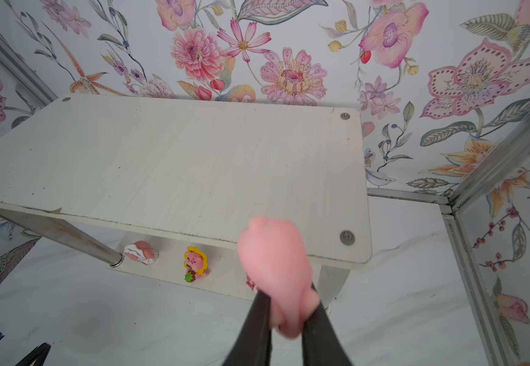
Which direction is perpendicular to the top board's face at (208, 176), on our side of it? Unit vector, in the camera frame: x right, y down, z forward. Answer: (-0.14, -0.61, -0.78)
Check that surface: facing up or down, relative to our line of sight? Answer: up
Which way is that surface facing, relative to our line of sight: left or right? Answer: left
